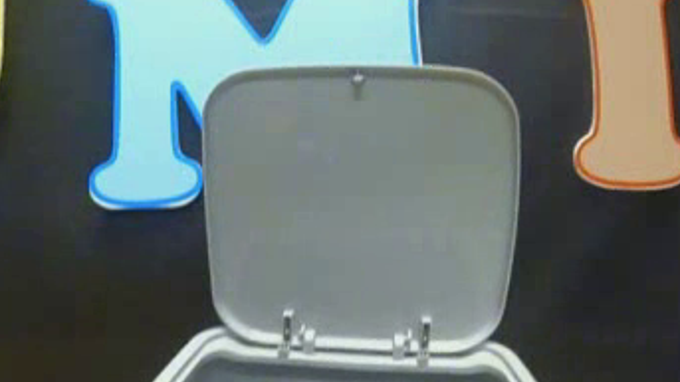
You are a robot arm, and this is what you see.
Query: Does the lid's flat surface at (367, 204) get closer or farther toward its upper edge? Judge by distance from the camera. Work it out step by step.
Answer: Normal (right, down, forward): (-0.05, 0.17, -0.98)
Result: Closer
